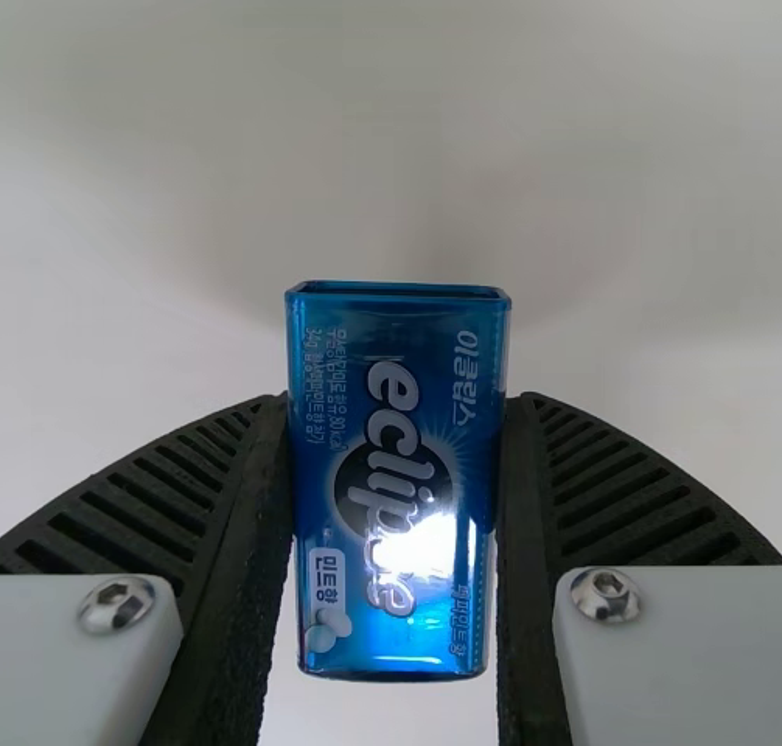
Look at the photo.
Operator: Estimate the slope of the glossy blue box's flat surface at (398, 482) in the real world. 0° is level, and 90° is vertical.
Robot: 3°.
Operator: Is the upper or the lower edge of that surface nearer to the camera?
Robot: Upper.
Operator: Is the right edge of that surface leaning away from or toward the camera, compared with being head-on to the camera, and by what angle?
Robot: Toward by 4°.
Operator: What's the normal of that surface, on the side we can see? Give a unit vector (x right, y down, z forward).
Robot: (-0.07, 0.18, -0.98)
